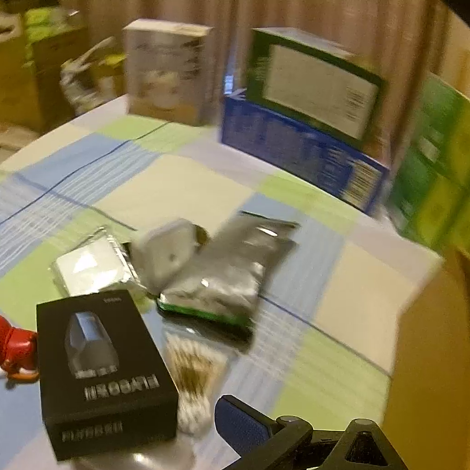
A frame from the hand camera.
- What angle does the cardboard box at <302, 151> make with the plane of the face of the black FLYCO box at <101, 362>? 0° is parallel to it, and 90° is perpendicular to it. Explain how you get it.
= Ends: right <380, 196>; left <218, 116>
Axis, left to right (right, down, forward): x=0.88, y=0.45, z=-0.16
Other normal: x=0.08, y=-0.92, z=-0.39
Result: 17°.
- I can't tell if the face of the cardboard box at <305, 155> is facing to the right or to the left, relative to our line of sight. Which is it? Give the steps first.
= Normal (right, down, forward): x=-0.39, y=0.50, z=-0.77
Result: Left.
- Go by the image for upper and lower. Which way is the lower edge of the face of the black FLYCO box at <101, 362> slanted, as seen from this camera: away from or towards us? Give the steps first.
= Normal (right, down, forward): x=0.08, y=-0.92, z=-0.39
Result: Towards.
